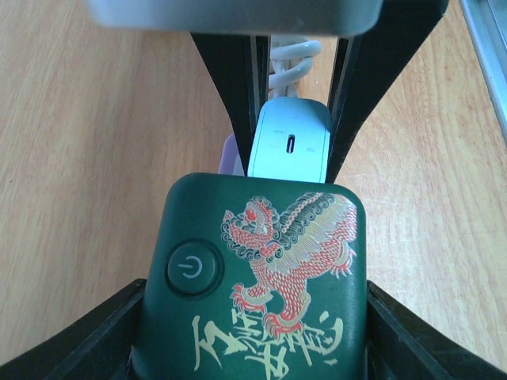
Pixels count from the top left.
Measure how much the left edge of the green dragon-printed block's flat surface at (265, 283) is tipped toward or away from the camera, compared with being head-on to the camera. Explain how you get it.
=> Normal (right, down, forward): x=-0.04, y=-0.33, z=-0.94
Result: 0°
